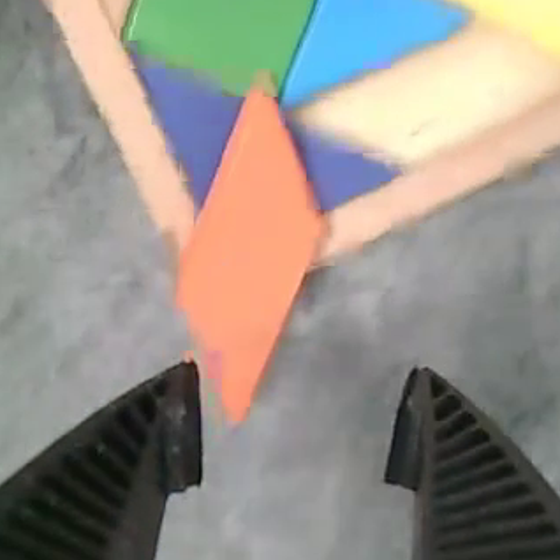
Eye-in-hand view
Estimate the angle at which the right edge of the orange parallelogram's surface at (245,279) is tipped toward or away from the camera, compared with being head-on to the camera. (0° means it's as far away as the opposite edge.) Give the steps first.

Normal (right, down, forward): x=0.13, y=0.29, z=-0.95
Result: 5° away.

